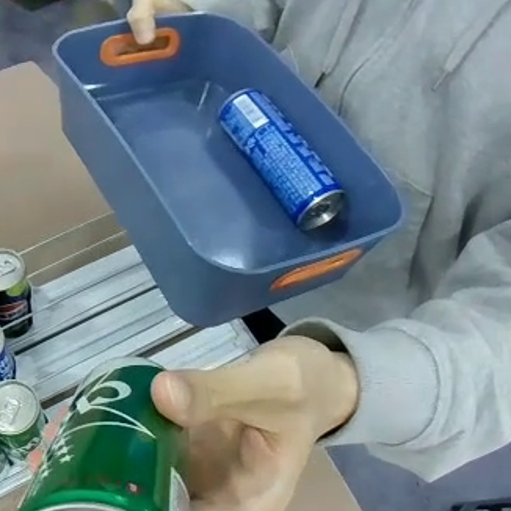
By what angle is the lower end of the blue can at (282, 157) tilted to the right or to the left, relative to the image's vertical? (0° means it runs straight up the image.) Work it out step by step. Ends: lower (330, 221); upper (231, 96)
Result: 38 deg to the right
